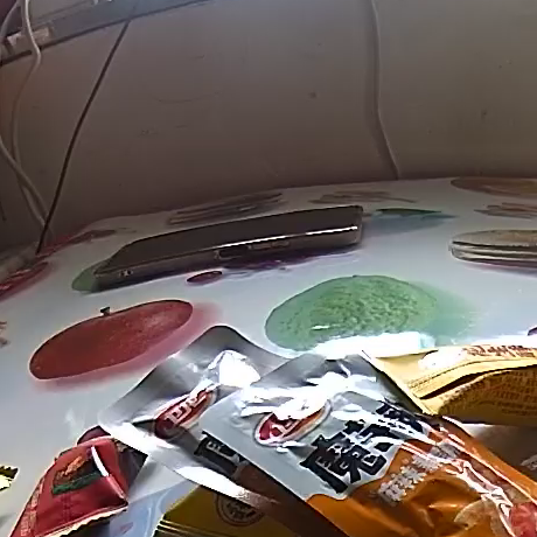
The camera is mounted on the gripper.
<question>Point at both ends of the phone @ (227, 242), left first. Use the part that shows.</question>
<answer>(93, 271) and (364, 225)</answer>
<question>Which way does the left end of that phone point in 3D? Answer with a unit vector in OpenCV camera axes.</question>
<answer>x=-0.98, y=0.11, z=0.19</answer>
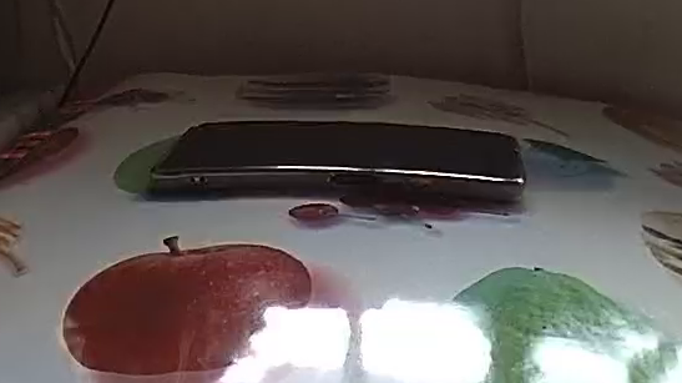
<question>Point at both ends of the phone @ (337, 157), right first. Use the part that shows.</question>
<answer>(524, 173) and (149, 160)</answer>
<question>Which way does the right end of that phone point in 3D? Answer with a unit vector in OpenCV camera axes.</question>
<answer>x=0.99, y=0.07, z=-0.12</answer>
